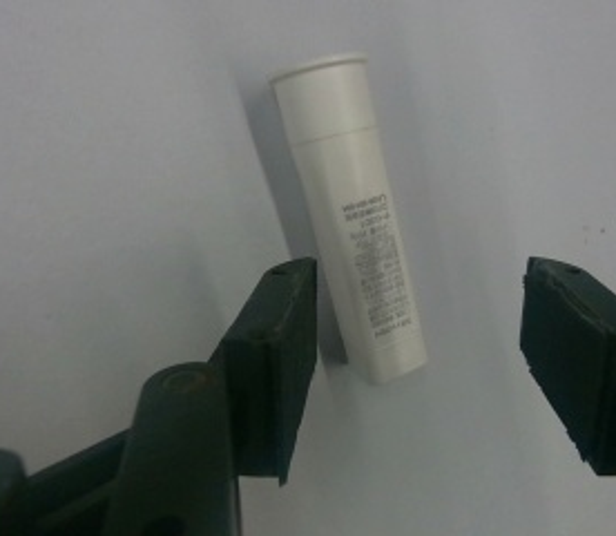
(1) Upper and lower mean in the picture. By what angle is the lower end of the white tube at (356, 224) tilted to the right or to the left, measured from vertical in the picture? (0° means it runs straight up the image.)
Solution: 14 deg to the right
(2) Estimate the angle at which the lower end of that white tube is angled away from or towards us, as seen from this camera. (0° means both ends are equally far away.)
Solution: 14 deg away from us
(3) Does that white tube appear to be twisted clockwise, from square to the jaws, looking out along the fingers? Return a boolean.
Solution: false
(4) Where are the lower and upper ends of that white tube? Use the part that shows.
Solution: (394, 379) and (315, 60)
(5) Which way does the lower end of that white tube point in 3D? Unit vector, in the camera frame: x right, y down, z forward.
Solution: x=0.26, y=0.92, z=0.27
